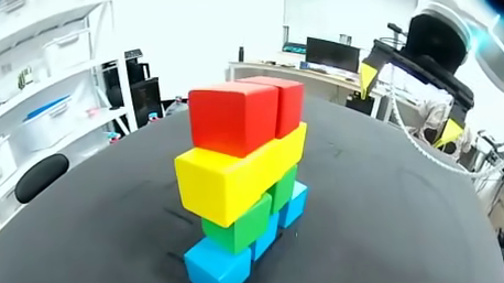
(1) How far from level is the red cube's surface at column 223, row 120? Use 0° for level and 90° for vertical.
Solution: 84°
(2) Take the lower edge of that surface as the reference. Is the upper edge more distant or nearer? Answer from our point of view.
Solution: nearer
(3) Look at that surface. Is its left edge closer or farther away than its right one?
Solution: farther away
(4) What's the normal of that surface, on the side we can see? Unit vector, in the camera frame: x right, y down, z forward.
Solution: [-0.42, 0.23, -0.88]
